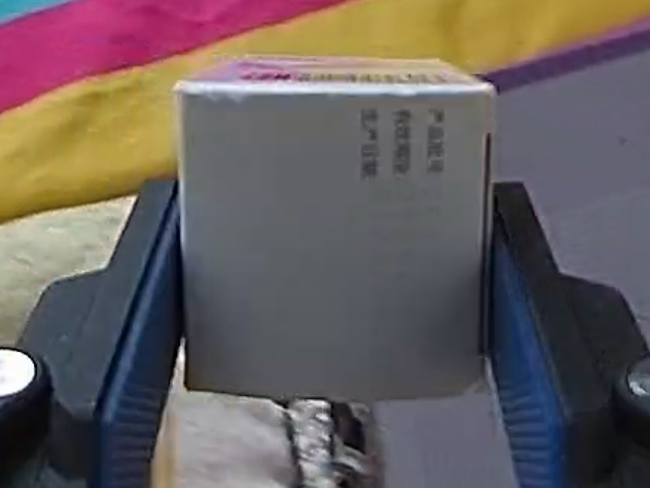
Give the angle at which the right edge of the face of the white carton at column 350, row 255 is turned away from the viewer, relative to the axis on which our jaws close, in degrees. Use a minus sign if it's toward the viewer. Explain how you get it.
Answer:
Normal (right, down, forward): x=0.01, y=0.29, z=-0.96
Line between the fingertips: x=1.00, y=0.00, z=-0.01
Result: 1
